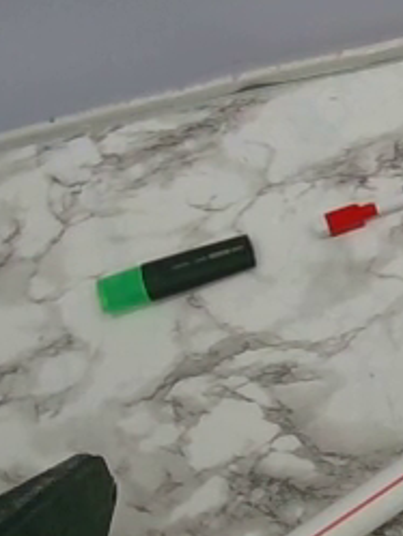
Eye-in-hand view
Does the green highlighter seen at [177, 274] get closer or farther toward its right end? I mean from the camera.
closer
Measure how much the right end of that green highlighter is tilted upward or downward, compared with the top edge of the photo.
18 deg up
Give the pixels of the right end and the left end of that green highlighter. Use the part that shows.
[253, 249] and [98, 300]
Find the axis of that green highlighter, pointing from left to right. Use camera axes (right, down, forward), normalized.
[0.94, -0.32, -0.15]
